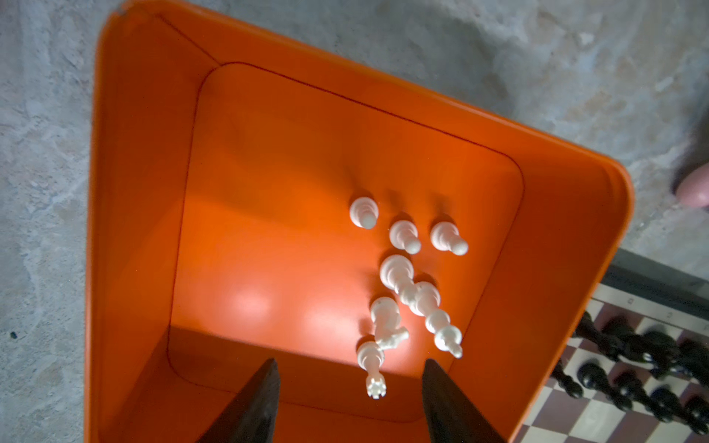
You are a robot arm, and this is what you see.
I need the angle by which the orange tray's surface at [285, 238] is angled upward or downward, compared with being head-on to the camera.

Downward by 17°

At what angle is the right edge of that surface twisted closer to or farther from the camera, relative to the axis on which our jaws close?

Farther from the camera by 2°

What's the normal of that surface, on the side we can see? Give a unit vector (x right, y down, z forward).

[0.06, 0.22, -0.97]

